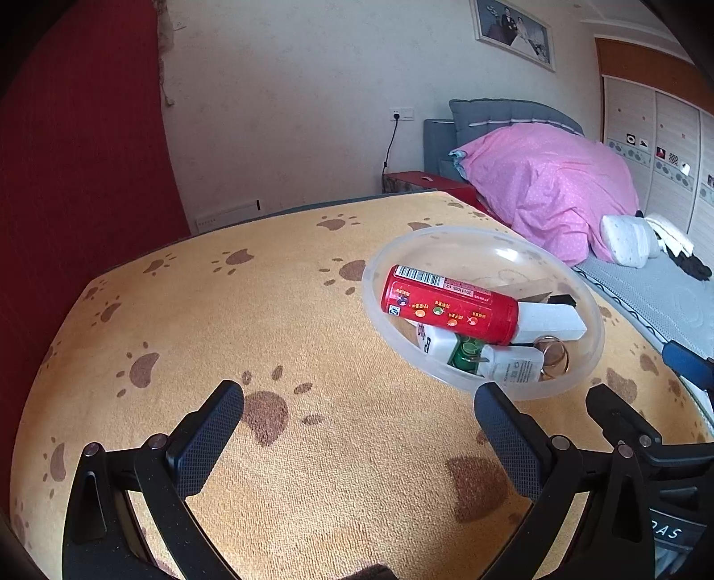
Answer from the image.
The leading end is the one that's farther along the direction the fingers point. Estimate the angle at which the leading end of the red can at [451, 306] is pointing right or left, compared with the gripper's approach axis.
73 degrees left
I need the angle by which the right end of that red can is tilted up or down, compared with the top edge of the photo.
18 degrees down
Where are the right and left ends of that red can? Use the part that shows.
[516, 327] and [384, 285]
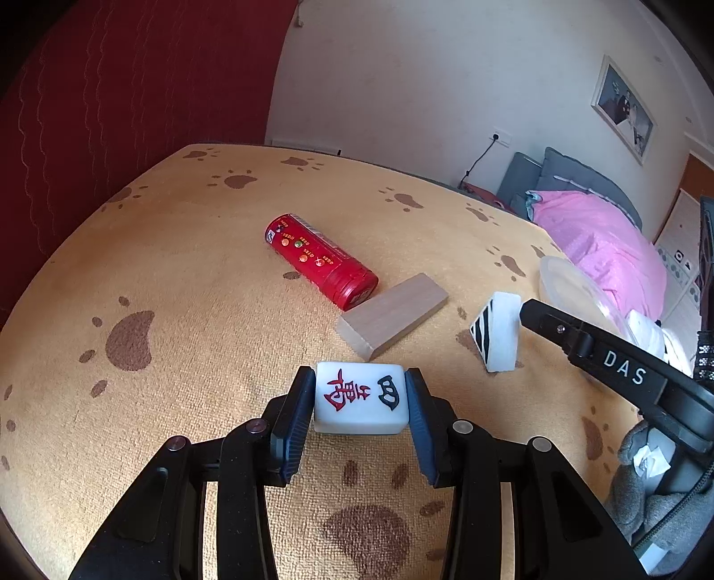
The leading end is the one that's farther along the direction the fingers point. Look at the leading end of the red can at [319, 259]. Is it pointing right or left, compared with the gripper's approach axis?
left
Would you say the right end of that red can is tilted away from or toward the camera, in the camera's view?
toward
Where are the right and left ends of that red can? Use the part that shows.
[366, 299] and [272, 220]
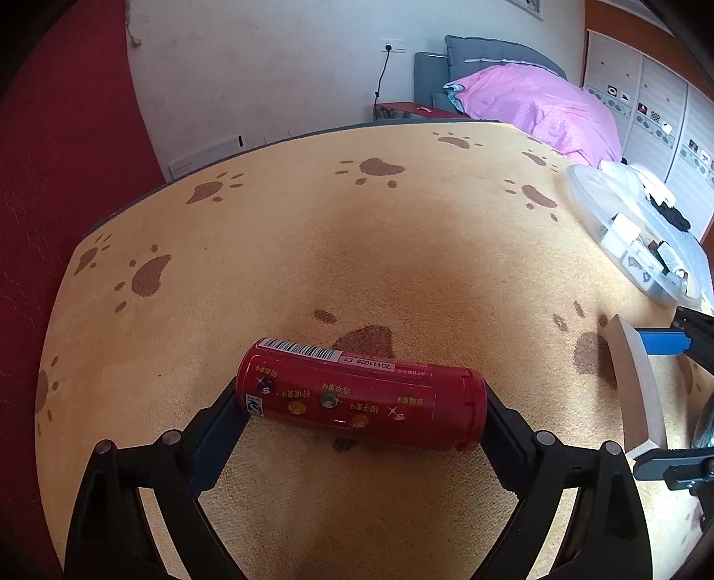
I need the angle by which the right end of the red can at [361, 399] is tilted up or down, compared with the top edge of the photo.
12 degrees down
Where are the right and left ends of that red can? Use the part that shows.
[485, 419] and [239, 365]
